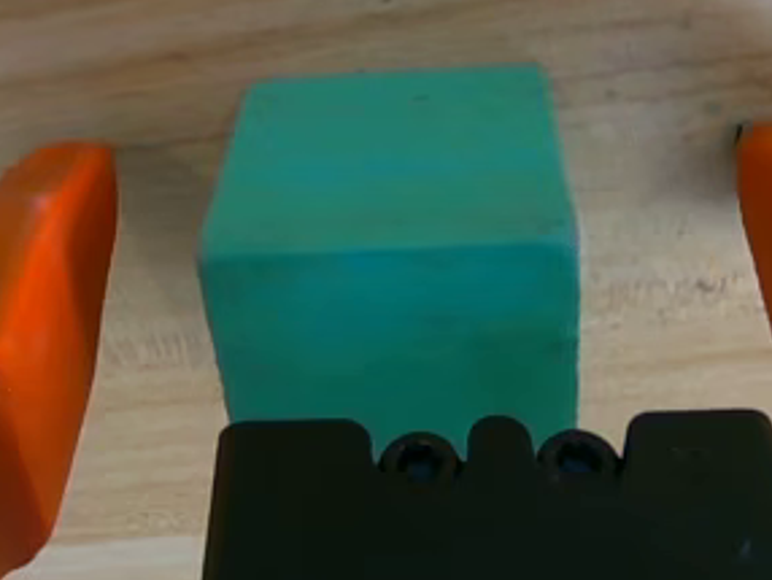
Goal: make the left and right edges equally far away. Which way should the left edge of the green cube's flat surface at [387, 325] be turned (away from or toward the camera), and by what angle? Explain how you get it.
Normal (right, down, forward): x=-0.03, y=0.57, z=-0.82
Result: Turn it 2 degrees toward the camera
